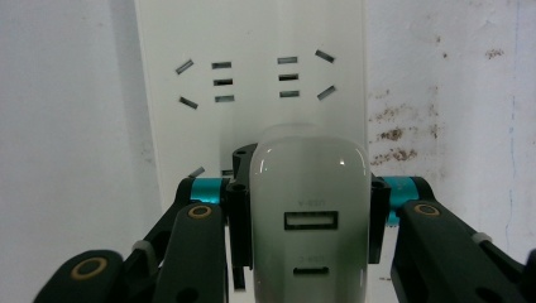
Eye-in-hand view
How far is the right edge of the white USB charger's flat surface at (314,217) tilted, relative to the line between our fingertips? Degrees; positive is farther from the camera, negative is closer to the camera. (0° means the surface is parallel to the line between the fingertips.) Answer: -2
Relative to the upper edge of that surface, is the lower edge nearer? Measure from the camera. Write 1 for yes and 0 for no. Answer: 0
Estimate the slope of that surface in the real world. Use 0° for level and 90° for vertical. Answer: 1 deg
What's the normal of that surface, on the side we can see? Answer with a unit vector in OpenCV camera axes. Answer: [-0.04, 0.15, -0.99]
